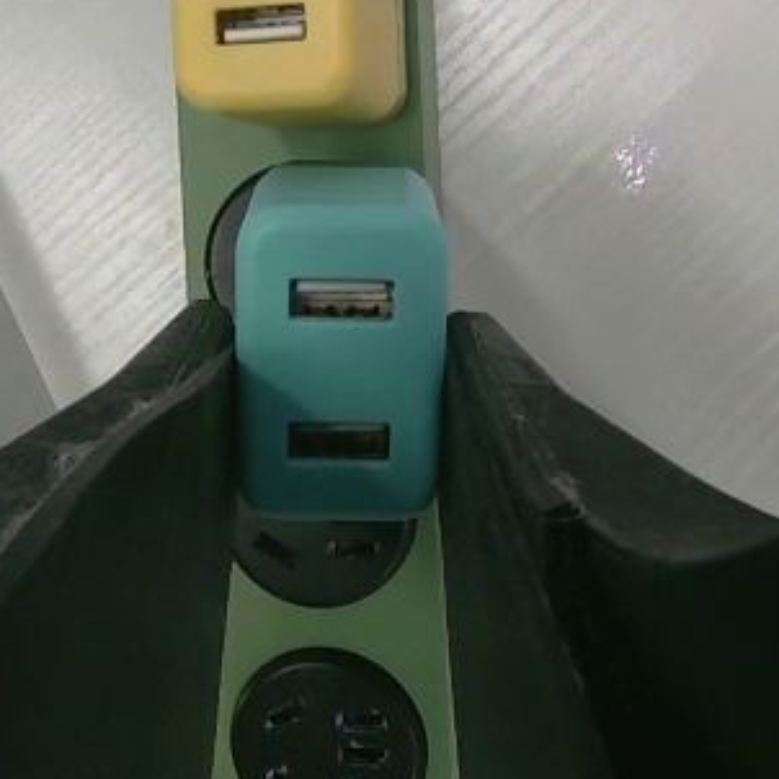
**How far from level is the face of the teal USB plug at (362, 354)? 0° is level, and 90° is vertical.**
10 degrees

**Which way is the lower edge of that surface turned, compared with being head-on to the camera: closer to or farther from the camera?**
Farther

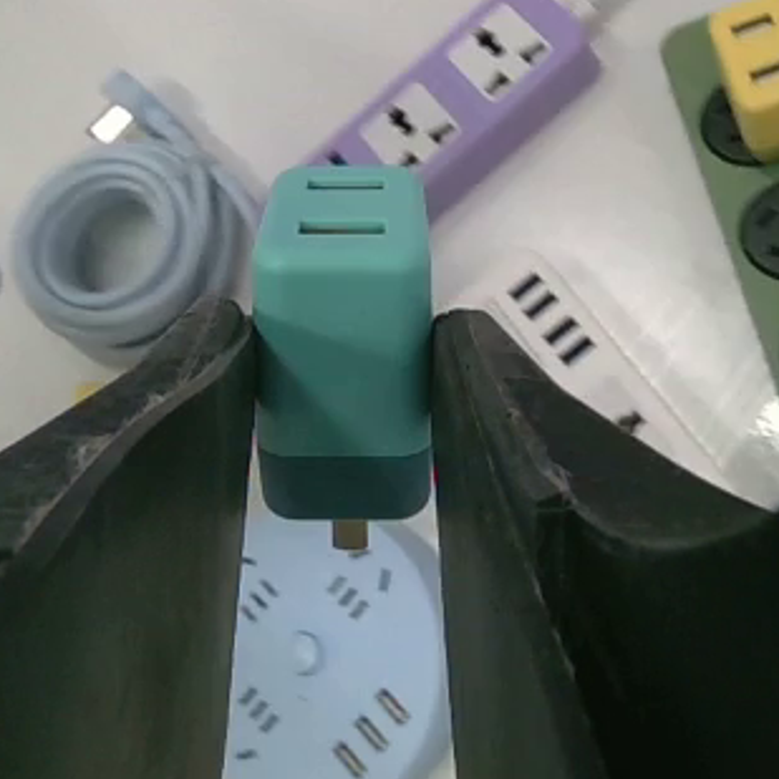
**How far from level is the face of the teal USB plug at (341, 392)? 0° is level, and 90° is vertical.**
45 degrees

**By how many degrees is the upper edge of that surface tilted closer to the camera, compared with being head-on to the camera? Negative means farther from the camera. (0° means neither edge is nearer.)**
28

